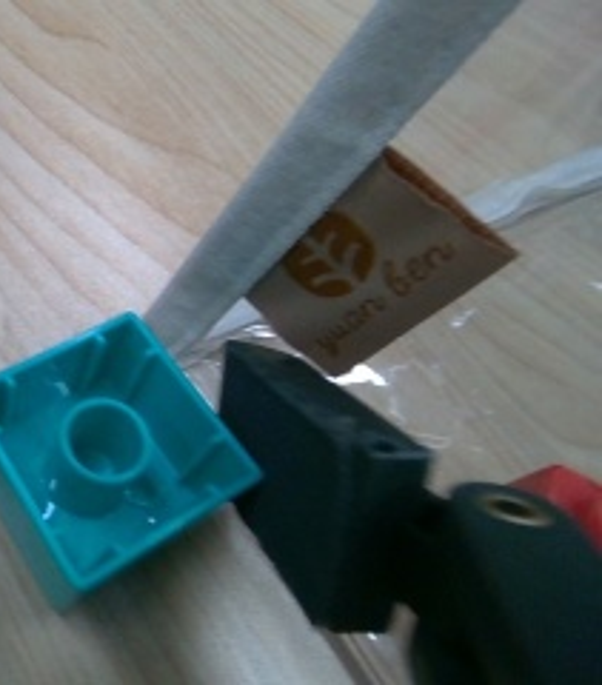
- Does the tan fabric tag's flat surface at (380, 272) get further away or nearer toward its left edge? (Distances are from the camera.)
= further away
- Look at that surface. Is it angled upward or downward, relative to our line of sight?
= down
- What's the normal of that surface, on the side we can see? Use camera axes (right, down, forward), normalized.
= [-0.47, 0.52, -0.71]
